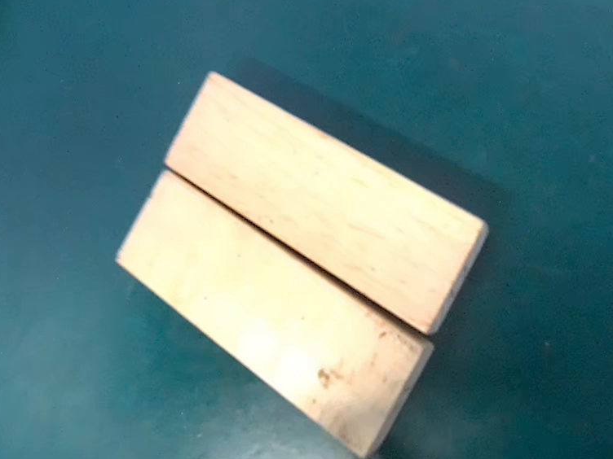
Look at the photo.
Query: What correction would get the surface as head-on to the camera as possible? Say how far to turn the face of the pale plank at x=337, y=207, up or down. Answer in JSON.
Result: {"turn": "down", "degrees": 11}
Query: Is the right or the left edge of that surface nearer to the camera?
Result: Right
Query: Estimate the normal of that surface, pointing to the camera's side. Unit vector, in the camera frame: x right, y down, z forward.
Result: (-0.37, -0.15, -0.92)
